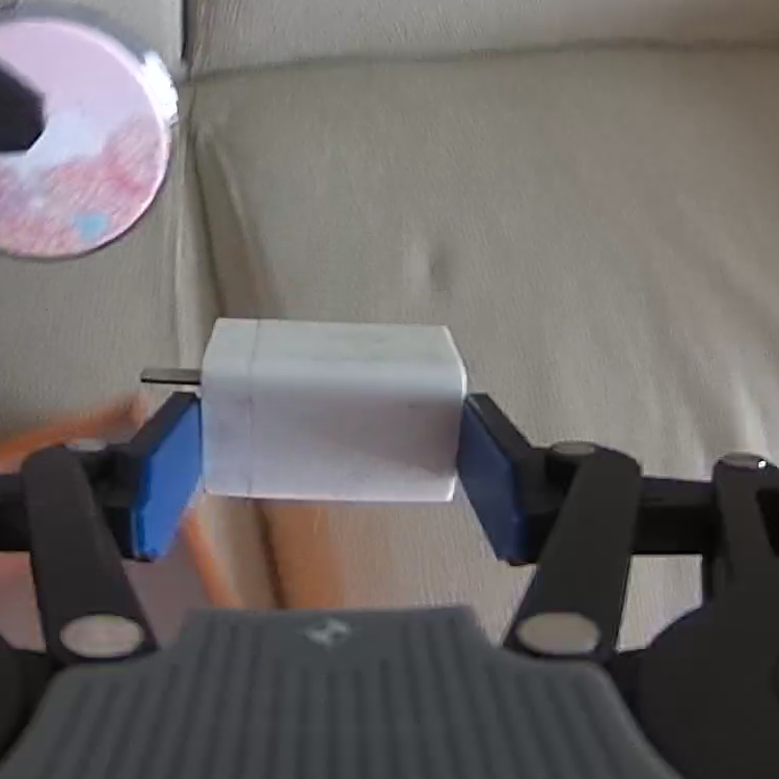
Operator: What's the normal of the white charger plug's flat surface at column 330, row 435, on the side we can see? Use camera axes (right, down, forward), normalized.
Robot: [0.09, 0.38, -0.92]
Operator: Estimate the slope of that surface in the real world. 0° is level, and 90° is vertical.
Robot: 39 degrees.
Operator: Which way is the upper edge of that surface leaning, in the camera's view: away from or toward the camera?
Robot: Toward.
